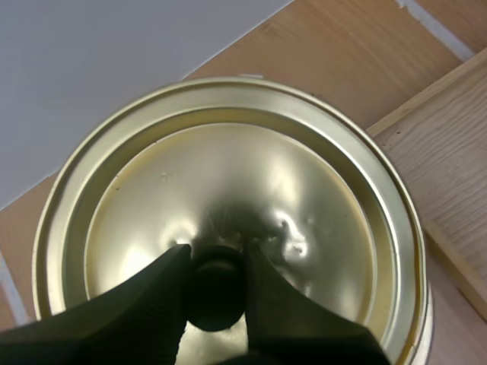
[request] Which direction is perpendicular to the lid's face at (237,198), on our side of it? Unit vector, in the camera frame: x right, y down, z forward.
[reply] [-0.08, -0.02, -1.00]
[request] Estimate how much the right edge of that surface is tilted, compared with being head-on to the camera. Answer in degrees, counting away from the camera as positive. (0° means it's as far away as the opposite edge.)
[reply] -6
